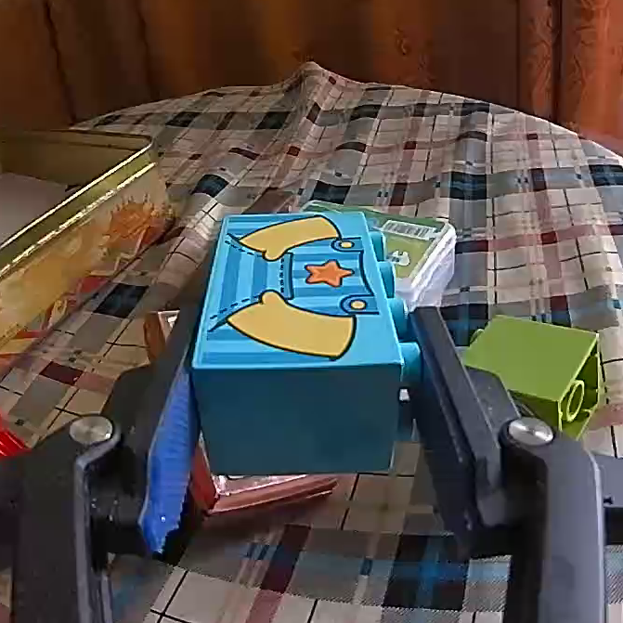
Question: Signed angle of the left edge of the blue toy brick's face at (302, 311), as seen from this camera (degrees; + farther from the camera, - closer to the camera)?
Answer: 2

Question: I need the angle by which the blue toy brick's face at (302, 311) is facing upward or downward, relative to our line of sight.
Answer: 54° upward

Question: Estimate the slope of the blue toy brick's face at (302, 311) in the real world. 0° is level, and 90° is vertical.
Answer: 10°

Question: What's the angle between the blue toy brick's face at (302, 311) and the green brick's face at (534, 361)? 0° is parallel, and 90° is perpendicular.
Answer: 14°

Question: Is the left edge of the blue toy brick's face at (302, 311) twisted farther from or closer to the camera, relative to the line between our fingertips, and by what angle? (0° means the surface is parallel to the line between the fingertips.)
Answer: 1° farther from the camera

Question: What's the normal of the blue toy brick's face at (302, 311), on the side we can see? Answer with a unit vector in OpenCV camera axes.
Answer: (-0.01, -0.80, -0.59)

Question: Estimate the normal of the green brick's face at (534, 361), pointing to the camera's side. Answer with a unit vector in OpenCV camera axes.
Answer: (-0.25, -0.80, -0.54)

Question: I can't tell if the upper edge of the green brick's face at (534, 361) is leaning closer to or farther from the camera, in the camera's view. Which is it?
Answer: farther from the camera

